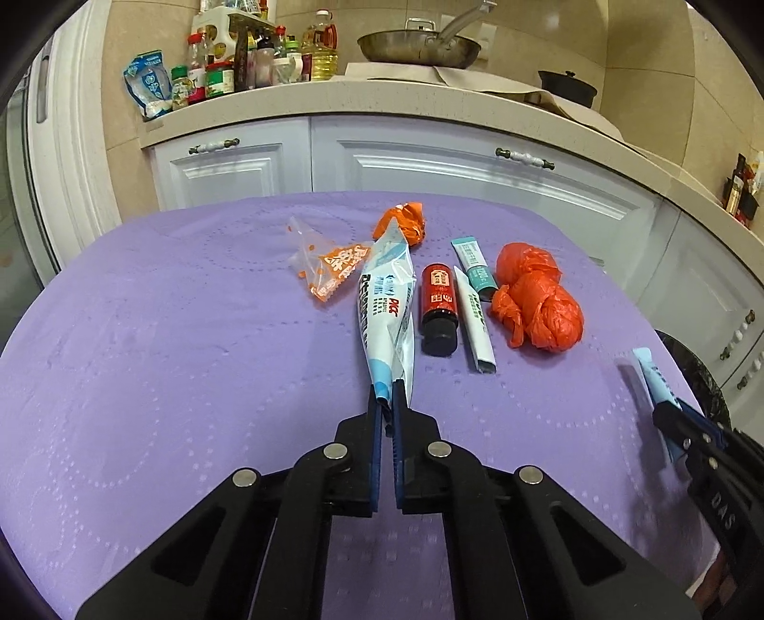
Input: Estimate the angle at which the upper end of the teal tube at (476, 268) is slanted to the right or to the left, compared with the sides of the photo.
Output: 25° left
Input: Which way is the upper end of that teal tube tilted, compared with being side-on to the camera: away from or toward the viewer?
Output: Away
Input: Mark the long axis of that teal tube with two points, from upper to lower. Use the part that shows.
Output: (460, 236) and (491, 300)
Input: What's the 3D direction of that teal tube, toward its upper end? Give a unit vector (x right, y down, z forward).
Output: x=0.01, y=-0.64, z=0.77
